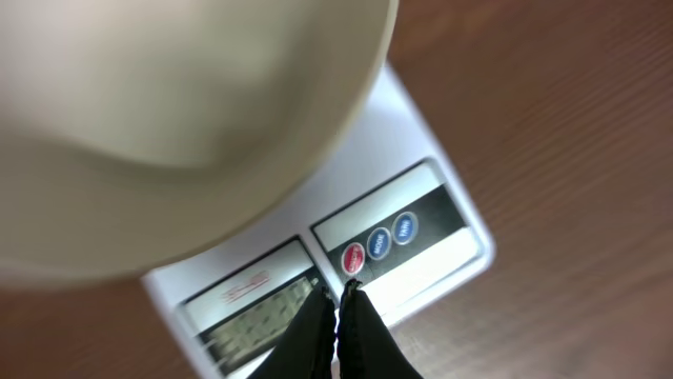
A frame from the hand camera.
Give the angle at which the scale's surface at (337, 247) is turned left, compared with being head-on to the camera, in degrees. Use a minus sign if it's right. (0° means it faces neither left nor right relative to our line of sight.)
-2
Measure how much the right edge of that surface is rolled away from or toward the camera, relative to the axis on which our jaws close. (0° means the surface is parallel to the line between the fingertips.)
Away by 2°.
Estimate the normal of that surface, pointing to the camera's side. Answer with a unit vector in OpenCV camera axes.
x=0.03, y=-0.01, z=-1.00
